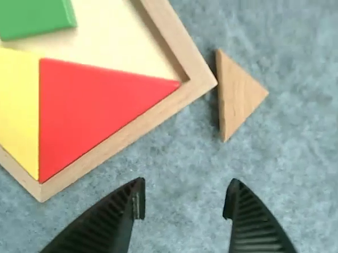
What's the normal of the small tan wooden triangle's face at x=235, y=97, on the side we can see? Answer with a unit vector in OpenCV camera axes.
[0.06, 0.29, -0.96]

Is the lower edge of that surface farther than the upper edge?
Yes.

